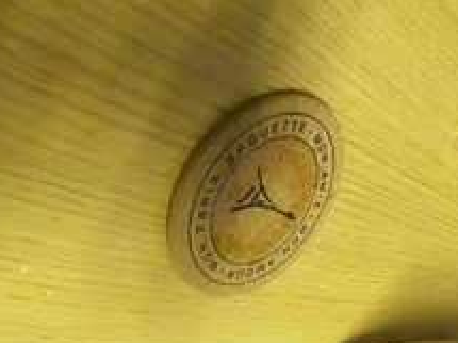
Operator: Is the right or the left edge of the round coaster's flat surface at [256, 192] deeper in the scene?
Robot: Right.
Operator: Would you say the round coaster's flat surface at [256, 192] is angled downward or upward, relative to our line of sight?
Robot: Down.
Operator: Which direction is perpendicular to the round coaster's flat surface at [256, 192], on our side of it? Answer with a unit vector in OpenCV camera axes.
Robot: [0.61, 0.29, -0.74]
